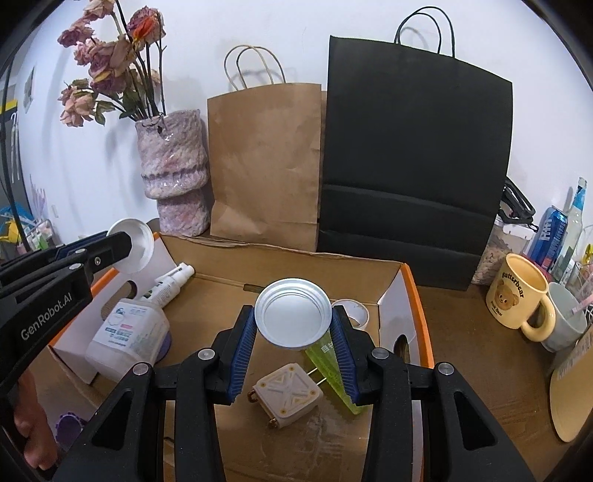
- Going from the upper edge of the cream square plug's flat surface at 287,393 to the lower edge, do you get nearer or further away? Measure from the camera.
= Nearer.
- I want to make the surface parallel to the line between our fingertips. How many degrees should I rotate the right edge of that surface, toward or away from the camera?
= 0°.
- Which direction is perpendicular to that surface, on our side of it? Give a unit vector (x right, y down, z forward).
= (0.02, -0.84, -0.54)
